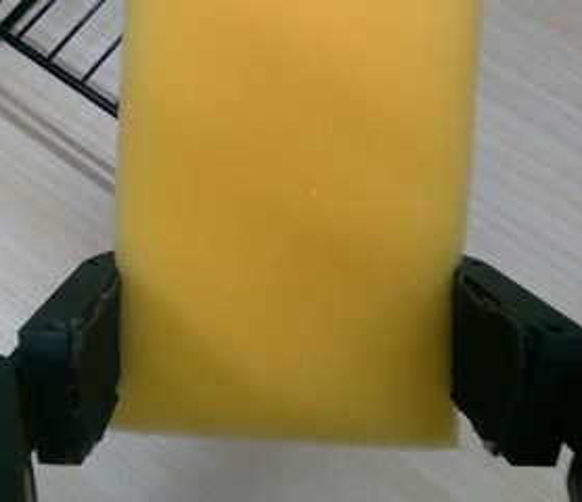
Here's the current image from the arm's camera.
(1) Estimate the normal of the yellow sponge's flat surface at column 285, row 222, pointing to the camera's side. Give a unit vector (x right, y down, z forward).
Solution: x=0.06, y=0.06, z=-1.00
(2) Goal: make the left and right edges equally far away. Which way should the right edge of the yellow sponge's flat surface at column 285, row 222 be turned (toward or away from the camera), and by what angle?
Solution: turn it 3° toward the camera
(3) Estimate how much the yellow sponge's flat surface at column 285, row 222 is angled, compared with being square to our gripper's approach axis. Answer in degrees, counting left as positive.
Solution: 3
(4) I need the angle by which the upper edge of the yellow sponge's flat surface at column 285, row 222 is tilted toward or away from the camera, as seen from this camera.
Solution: 0°
